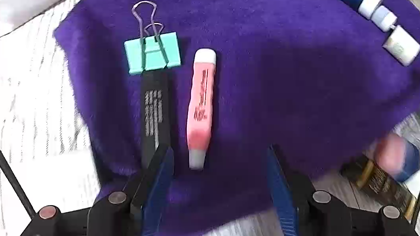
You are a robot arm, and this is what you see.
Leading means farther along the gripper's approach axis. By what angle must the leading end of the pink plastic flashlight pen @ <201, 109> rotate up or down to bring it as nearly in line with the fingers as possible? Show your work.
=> Ends: upper <206, 48>; lower <196, 170>
Axis, lower to upper (right, down, forward): [0.06, -0.94, 0.34]
Fingers: [0.03, -0.38, 0.93]
Result: turn it down by 48 deg
